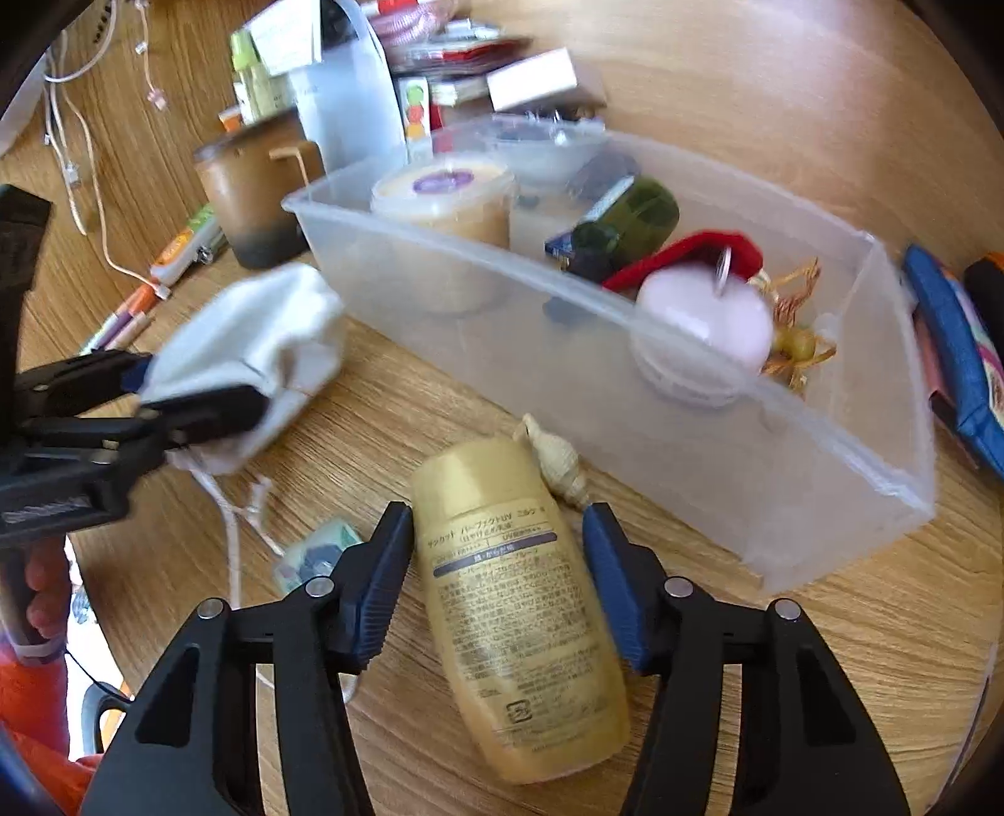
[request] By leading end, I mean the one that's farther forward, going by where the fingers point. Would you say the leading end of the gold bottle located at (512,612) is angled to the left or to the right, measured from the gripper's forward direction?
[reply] left
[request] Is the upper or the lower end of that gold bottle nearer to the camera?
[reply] lower
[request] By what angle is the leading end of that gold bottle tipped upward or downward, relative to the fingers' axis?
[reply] up by 38 degrees
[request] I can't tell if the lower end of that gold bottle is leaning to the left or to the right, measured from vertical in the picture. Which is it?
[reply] right
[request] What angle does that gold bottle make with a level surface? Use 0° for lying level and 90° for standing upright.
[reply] 1 degree
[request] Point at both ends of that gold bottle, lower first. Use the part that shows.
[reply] (569,773) and (460,445)
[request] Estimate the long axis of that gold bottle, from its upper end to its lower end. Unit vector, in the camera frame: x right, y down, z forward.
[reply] [0.29, 0.75, -0.59]
